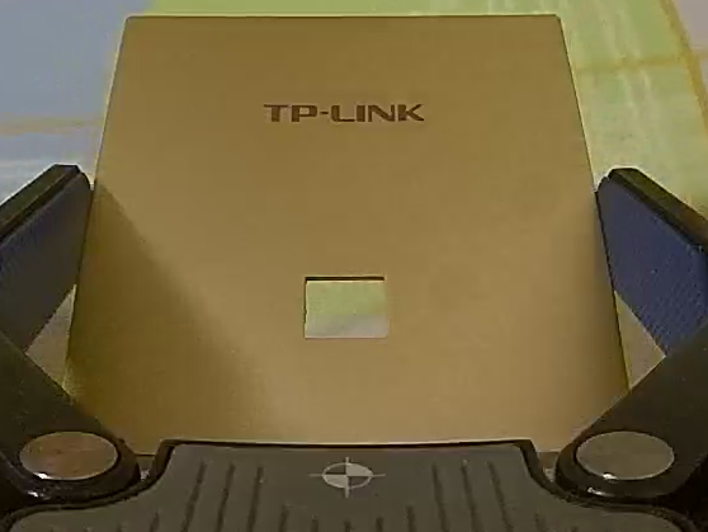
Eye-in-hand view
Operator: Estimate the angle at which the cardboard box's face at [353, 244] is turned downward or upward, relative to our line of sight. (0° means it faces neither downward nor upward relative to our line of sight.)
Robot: 27° up
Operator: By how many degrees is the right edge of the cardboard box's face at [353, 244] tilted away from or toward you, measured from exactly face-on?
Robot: 1° away
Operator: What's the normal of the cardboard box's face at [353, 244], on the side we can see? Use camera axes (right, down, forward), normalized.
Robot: (0.02, -0.44, -0.90)
